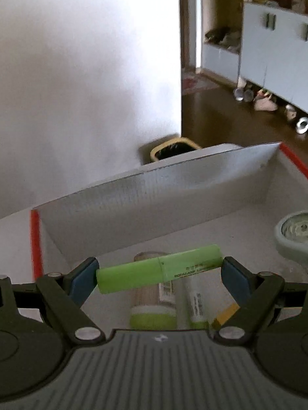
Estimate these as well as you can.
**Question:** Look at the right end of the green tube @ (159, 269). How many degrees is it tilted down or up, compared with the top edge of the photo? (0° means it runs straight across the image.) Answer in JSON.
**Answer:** {"direction": "up", "degrees": 13}

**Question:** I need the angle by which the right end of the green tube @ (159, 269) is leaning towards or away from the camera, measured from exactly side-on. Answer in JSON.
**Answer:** {"direction": "away", "degrees": 6}

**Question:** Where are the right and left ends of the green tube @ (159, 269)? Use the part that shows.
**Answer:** (221, 254) and (97, 282)

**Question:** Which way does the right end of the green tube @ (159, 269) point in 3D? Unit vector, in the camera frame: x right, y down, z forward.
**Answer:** x=0.97, y=-0.19, z=0.13

